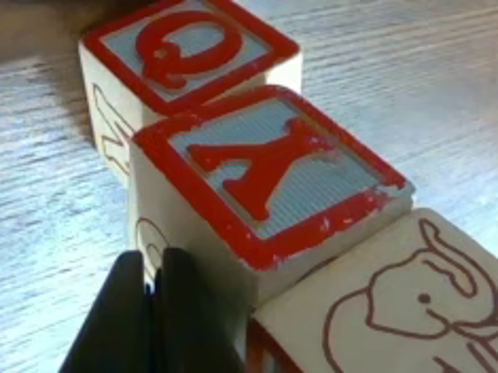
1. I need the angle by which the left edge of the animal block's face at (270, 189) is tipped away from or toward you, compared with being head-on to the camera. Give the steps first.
Normal (right, down, forward): (0.08, -0.68, -0.73)
Result: 8 degrees toward me.
